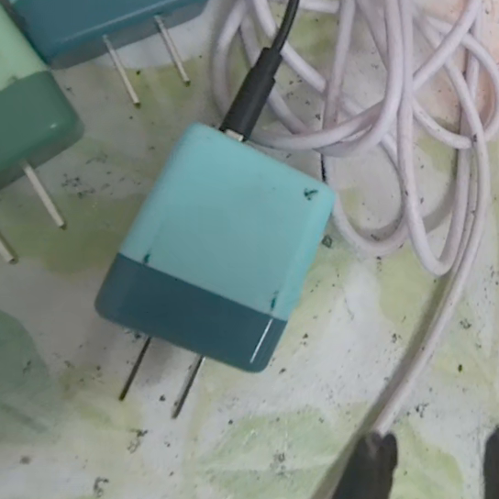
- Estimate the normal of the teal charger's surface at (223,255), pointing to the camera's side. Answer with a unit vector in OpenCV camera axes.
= x=0.11, y=0.05, z=-0.99
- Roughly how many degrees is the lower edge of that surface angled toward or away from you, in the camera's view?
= Away from me by 3°.
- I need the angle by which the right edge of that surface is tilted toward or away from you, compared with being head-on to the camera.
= Away from me by 4°.
